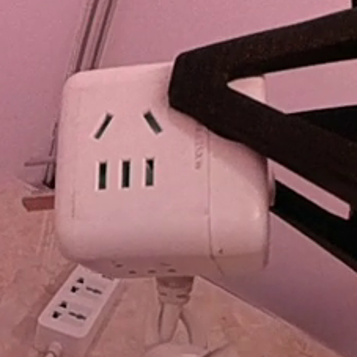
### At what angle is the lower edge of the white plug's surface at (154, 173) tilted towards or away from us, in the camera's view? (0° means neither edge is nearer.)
Towards us by 16 degrees.

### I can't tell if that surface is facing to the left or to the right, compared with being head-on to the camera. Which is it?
To the left.

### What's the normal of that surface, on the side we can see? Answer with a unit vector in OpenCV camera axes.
[-0.19, -0.26, -0.95]

